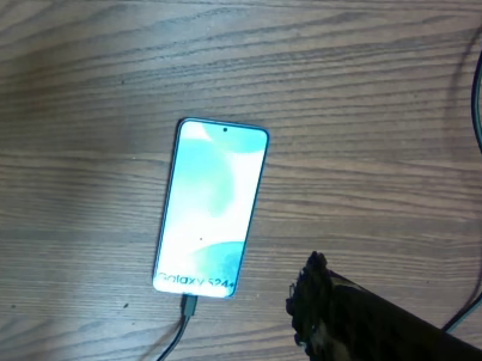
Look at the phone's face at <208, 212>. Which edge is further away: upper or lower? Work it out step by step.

Normal (right, down, forward): (0.27, 0.31, -0.91)
Result: lower

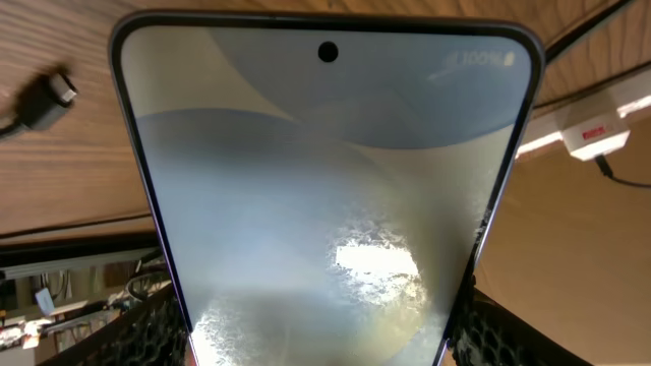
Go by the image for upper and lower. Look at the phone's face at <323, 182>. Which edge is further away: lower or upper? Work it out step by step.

Normal (right, down, forward): (-0.01, 0.47, -0.88)
Result: lower

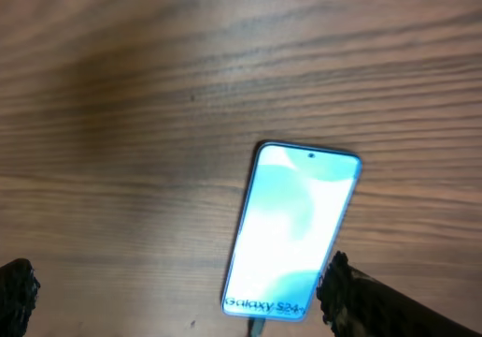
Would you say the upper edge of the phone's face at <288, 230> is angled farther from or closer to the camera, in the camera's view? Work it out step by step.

Normal (right, down, forward): (0.14, 0.37, -0.92)
Result: closer

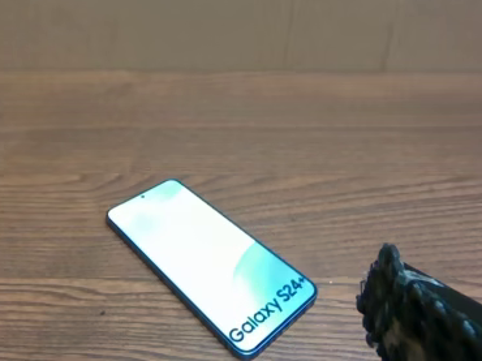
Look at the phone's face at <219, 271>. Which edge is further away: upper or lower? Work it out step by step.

Normal (right, down, forward): (0.08, -0.78, -0.62)
Result: upper

